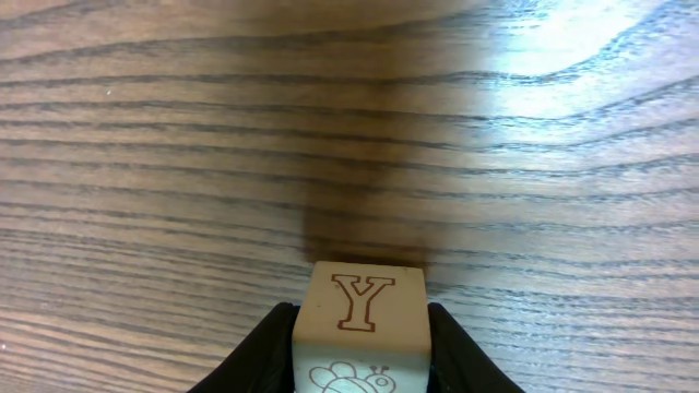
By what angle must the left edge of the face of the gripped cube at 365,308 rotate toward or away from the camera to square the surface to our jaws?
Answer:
0 degrees.
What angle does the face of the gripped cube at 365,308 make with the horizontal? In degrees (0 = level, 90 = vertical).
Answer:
88 degrees.
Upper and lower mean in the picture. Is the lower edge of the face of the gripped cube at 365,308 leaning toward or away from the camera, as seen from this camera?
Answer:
Toward.
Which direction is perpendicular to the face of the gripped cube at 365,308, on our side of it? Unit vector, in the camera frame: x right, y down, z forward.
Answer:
(0.00, -0.92, -0.39)
